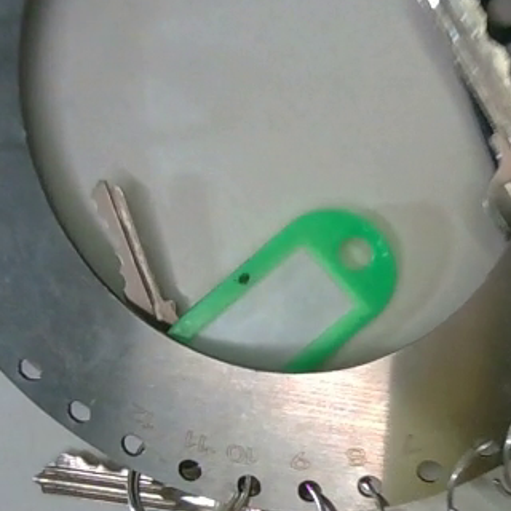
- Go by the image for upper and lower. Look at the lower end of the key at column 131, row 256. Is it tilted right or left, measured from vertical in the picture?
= right
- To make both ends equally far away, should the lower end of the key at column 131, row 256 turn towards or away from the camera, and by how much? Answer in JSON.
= {"turn": "away", "degrees": 4}
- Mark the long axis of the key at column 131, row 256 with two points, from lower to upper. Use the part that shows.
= column 160, row 327 and column 100, row 181
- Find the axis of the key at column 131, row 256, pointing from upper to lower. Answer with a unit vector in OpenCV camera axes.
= (0.31, 0.95, -0.03)
